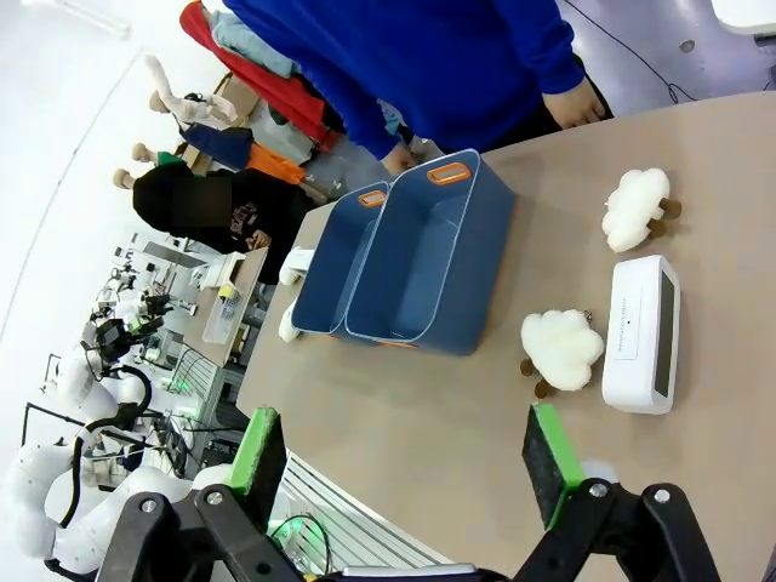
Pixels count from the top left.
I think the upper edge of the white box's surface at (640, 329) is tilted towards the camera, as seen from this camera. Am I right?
no
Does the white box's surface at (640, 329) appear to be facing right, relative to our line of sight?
no
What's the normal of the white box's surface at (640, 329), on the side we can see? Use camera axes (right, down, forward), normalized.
(-0.76, -0.37, -0.53)
